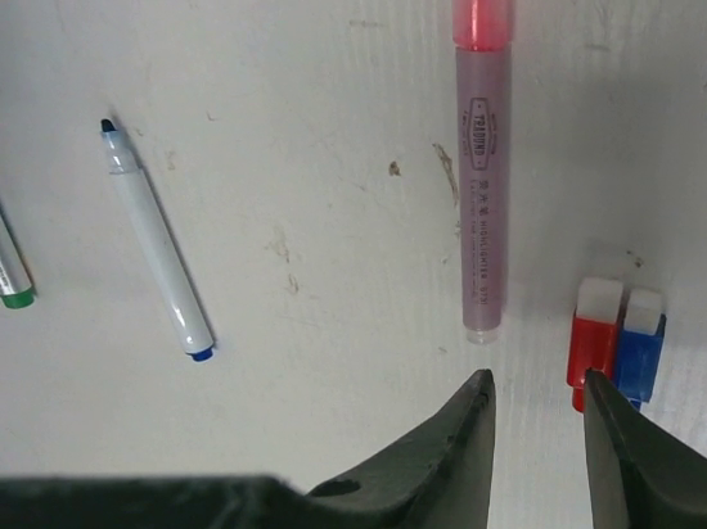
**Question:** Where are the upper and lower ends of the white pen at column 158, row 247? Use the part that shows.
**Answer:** column 105, row 119 and column 204, row 360

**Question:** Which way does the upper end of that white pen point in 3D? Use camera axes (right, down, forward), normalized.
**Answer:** (-0.17, -0.90, -0.40)

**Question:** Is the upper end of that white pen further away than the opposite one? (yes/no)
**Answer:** no

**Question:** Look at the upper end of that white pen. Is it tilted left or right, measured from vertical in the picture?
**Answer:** left

